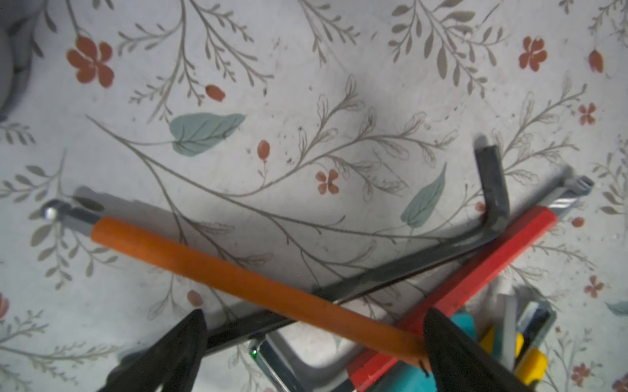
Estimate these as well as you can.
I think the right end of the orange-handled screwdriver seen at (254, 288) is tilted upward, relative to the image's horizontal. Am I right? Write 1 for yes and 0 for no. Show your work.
Ends: right (430, 357); left (43, 205)
Result: 0

